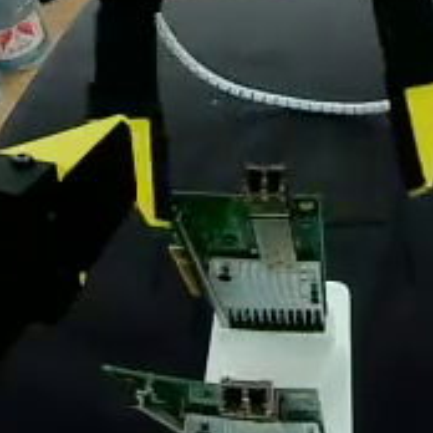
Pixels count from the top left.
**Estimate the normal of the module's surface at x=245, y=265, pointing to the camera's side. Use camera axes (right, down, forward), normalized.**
[-0.15, 0.78, -0.61]

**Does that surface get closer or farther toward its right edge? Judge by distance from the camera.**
Closer.

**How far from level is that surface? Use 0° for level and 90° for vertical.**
85°.

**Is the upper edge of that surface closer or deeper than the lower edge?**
Closer.

